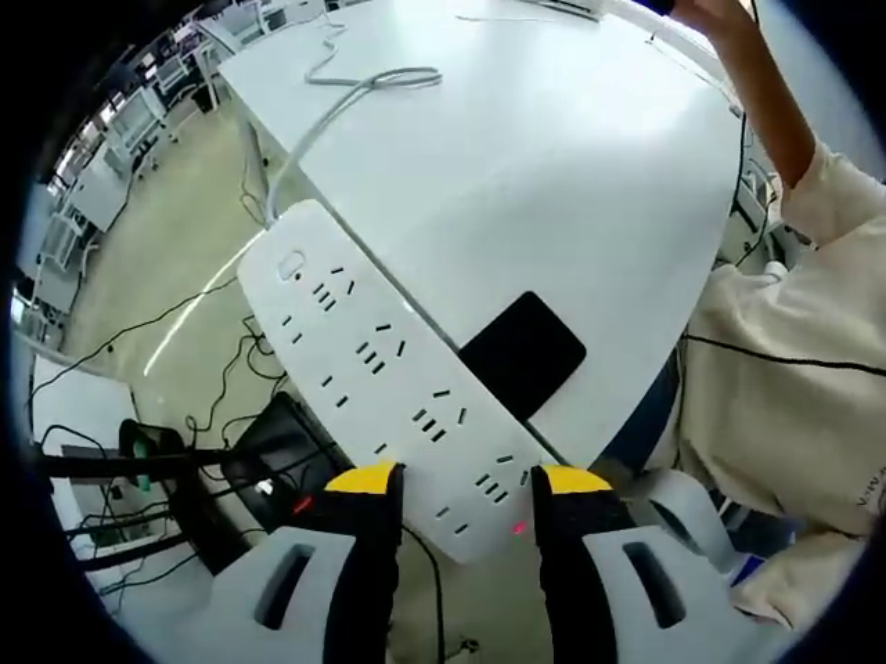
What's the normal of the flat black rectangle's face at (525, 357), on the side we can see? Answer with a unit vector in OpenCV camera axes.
[0.00, -0.24, -0.97]
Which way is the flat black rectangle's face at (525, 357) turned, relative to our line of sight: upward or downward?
upward
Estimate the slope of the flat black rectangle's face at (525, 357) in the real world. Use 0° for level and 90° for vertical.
1 degree
